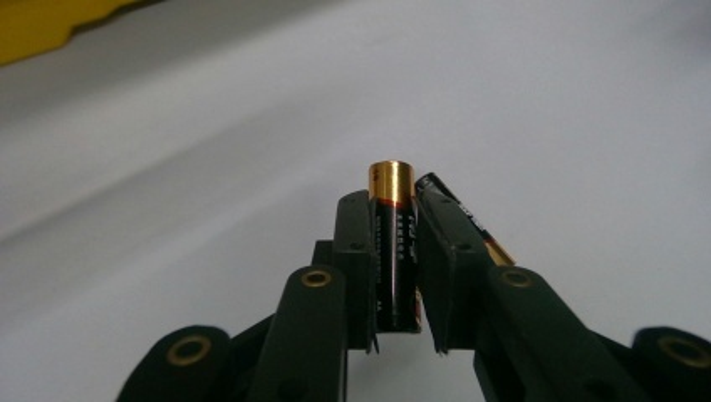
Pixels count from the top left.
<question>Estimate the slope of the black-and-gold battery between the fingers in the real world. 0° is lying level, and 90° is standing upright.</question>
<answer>2°.</answer>
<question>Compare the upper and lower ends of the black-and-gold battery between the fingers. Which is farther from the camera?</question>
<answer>Upper.</answer>
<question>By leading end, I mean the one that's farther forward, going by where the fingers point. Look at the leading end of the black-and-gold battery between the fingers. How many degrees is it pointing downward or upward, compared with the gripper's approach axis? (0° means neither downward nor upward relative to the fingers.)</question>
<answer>Up by 48°.</answer>
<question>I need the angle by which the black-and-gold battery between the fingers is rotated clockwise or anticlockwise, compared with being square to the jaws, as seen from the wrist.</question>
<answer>Anticlockwise by 1°.</answer>
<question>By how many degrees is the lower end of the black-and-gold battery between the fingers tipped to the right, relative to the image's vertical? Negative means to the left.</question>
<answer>3</answer>
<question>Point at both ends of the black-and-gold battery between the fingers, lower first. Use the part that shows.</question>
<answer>398,332 and 389,162</answer>
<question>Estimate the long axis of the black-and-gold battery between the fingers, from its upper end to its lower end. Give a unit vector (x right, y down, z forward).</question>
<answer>[0.01, 0.91, -0.42]</answer>
